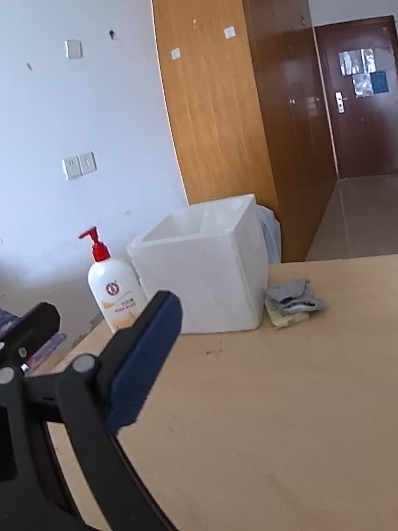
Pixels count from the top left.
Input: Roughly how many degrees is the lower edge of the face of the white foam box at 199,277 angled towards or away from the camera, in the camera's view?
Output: 32 degrees away from the camera
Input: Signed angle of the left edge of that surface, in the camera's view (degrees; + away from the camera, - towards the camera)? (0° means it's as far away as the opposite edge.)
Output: 20
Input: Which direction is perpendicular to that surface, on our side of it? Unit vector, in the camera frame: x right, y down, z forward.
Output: (-0.31, 0.47, -0.83)
